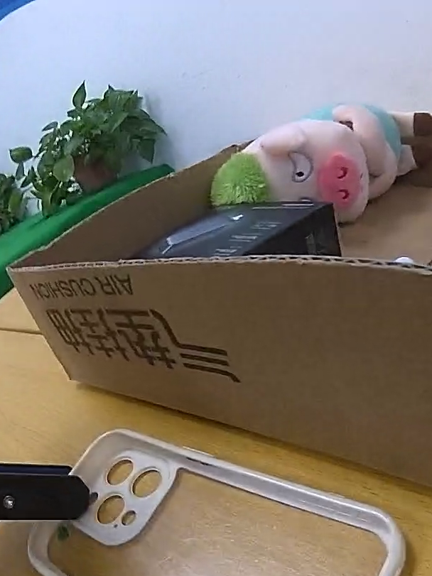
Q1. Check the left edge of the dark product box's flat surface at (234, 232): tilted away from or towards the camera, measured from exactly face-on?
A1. Away.

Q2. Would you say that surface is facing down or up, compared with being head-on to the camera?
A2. Up.

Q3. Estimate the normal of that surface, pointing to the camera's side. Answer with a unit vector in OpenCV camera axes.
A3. [-0.32, -0.85, -0.41]

